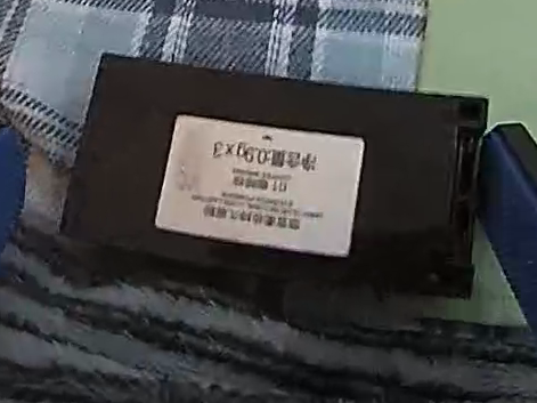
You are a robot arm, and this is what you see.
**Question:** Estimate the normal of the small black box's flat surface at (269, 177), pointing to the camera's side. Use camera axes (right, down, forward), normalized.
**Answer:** x=-0.08, y=-0.14, z=-0.99

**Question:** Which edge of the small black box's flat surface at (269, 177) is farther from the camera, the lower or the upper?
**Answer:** the upper edge

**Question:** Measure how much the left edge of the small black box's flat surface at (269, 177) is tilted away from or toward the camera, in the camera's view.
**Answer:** 4 deg away from the camera

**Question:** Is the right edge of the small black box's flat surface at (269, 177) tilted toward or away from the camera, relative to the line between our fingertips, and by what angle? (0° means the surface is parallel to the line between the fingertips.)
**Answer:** 7 deg toward the camera

